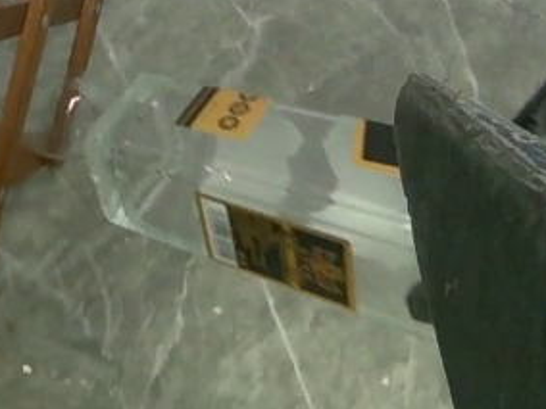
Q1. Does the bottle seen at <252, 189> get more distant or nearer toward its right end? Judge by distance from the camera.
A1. nearer

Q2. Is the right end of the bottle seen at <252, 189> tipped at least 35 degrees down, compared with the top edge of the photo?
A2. no

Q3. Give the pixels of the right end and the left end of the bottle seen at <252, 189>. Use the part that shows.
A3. <449, 277> and <69, 108>

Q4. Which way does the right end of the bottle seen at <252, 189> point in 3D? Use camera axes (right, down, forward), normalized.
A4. (0.84, 0.36, -0.40)

